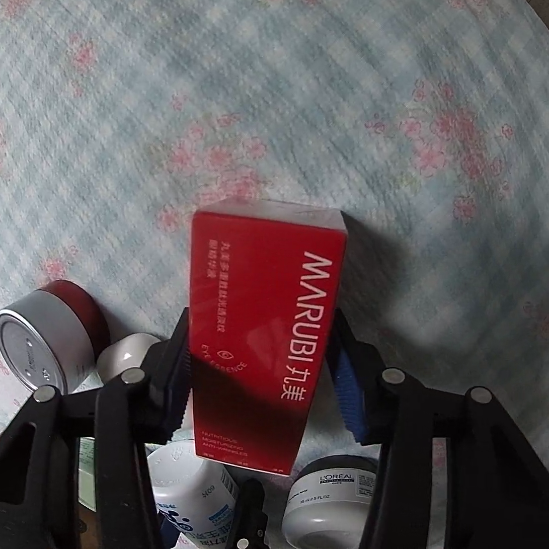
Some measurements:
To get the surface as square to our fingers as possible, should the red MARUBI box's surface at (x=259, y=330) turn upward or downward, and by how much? turn it 1° down
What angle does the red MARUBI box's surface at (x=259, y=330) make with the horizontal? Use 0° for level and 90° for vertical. 5°
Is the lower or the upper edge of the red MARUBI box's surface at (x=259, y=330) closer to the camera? upper
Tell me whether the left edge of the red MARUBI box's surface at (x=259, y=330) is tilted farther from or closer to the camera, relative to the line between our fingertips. farther
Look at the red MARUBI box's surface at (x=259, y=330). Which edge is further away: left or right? left
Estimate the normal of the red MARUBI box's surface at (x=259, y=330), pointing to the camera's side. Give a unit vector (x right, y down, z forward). [-0.15, 0.34, -0.93]
